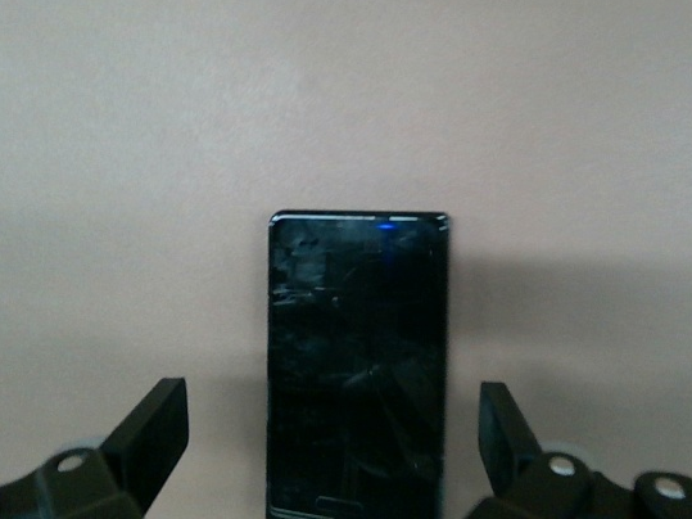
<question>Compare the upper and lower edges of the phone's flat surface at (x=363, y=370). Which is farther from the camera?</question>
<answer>the lower edge</answer>
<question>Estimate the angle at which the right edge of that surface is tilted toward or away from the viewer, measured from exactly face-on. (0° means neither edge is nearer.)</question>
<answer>toward the viewer by 3°</answer>
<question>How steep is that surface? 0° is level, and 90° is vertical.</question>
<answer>0°</answer>
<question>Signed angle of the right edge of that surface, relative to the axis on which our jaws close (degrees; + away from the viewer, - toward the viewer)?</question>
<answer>-3</answer>
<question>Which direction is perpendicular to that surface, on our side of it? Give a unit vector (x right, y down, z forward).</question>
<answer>[-0.09, 0.12, -0.99]</answer>
